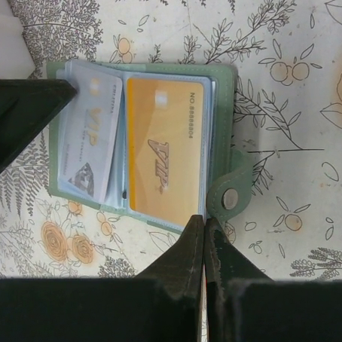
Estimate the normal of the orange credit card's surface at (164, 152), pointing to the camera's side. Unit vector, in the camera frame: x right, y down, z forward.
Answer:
x=-0.61, y=0.16, z=-0.77
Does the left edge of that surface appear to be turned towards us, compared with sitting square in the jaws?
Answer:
no
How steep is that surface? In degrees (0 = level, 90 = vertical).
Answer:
2 degrees
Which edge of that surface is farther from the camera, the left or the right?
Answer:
left
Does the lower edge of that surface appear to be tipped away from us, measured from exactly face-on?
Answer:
yes
